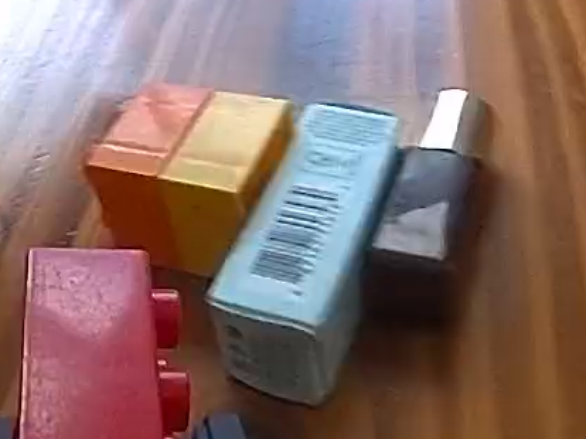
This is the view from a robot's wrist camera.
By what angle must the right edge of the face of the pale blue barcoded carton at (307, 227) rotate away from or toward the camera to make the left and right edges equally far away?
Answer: Turn it 4° away from the camera.
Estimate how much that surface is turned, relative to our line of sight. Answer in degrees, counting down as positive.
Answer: -42
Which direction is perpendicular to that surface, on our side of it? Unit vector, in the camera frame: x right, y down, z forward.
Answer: x=-0.07, y=-0.68, z=-0.73
